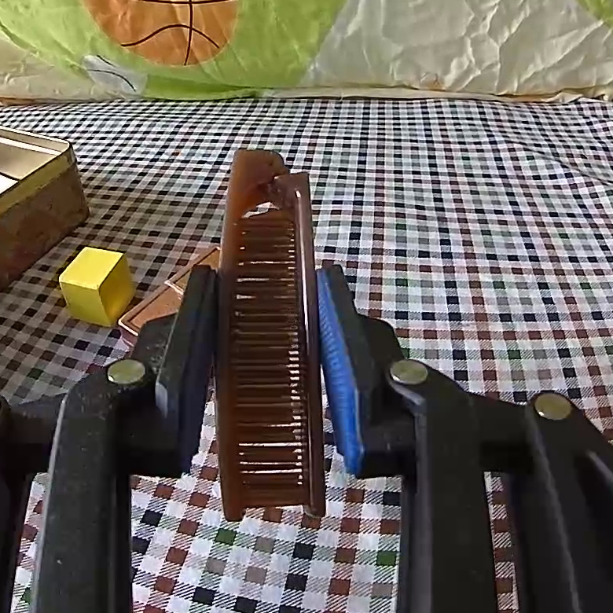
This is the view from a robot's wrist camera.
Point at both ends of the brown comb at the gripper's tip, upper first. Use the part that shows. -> (266, 149) and (276, 520)
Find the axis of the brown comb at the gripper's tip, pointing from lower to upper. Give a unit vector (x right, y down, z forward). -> x=-0.06, y=-0.94, z=0.32
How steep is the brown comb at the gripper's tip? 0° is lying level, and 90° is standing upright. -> 26°
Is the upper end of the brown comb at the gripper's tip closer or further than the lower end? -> further
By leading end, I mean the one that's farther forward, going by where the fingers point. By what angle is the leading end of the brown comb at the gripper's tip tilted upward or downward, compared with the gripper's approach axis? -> upward by 38°
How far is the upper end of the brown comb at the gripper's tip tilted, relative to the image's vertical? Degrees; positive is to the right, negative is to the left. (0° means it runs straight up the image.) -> -2
